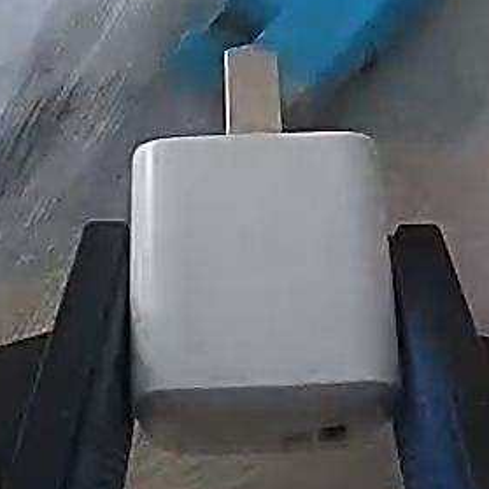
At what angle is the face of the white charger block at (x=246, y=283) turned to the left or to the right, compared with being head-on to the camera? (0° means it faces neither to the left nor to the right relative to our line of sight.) Left by 5°.
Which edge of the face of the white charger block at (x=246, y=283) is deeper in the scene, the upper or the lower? Upper.
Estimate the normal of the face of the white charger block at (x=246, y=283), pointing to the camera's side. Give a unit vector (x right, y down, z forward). [-0.08, -0.46, -0.88]
